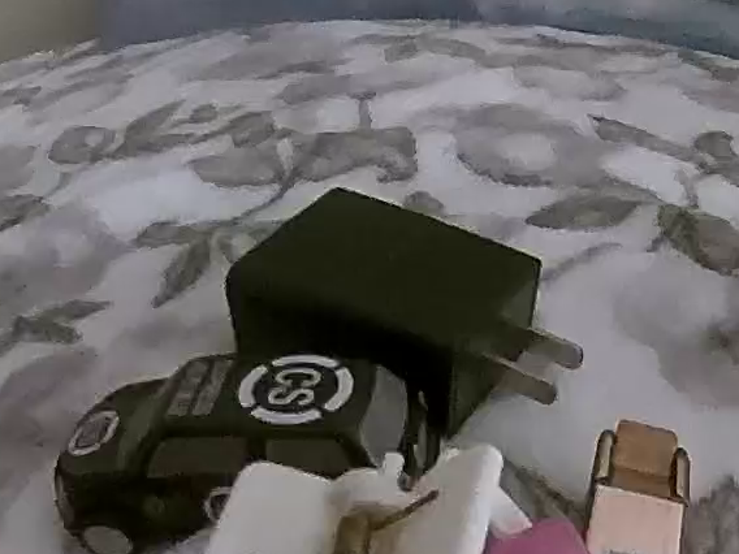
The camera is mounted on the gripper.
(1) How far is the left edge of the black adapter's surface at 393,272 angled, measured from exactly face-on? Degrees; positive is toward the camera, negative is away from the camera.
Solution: 4
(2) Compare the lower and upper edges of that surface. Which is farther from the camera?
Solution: Upper.
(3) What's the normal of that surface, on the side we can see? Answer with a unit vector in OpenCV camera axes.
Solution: [0.02, -0.78, -0.63]
